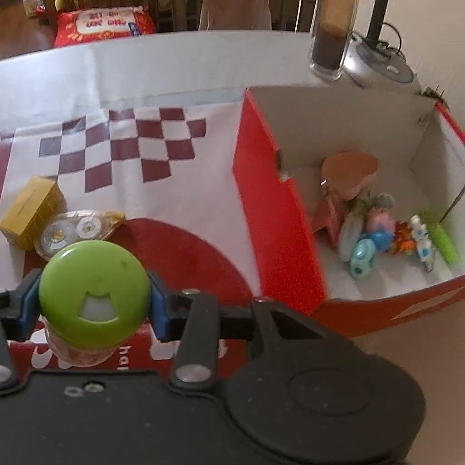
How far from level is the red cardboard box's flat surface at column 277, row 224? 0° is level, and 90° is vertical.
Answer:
89 deg
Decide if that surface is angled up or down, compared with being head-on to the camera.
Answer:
Down
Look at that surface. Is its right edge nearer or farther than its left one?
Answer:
Nearer
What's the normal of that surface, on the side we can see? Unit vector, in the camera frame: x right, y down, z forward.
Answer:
(-0.97, 0.07, -0.22)
